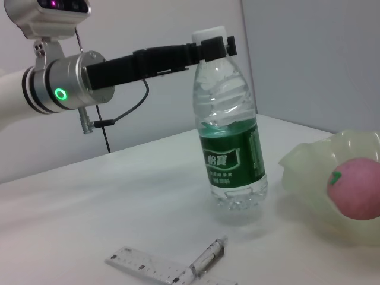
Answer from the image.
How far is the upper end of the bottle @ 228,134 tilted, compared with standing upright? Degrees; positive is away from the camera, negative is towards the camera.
3
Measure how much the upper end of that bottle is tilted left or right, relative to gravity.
2 degrees left
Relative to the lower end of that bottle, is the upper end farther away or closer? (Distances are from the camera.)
closer
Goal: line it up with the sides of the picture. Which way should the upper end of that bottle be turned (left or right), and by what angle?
turn it 10 degrees right
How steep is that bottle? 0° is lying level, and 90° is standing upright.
86 degrees
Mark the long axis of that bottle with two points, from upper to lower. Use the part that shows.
214,58 and 241,209
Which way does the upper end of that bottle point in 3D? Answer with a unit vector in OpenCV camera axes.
(-0.20, -0.95, -0.24)
